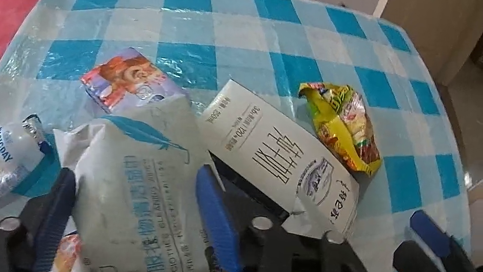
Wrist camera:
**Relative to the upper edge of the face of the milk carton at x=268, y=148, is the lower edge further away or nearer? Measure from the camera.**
Nearer

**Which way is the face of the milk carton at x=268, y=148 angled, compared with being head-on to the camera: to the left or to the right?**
Right

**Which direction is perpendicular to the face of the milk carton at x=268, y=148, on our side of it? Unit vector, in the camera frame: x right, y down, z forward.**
x=0.23, y=-0.33, z=-0.91

